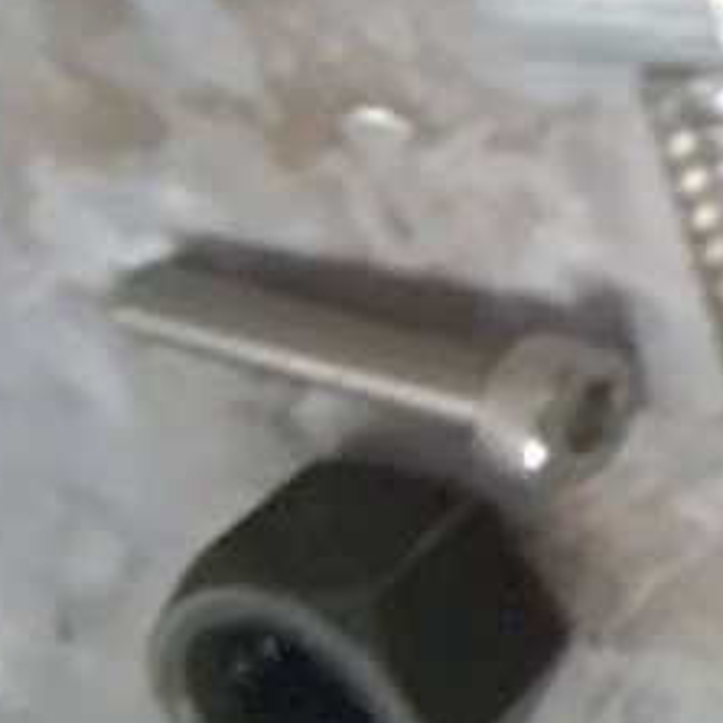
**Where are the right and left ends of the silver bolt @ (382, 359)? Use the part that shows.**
(629, 429) and (112, 281)

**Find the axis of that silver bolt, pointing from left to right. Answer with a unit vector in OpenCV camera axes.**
(0.70, 0.25, -0.67)

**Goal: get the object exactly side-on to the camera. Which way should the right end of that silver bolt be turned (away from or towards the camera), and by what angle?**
turn it 42 degrees away from the camera

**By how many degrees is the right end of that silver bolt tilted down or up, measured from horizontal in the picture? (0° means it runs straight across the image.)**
16 degrees down

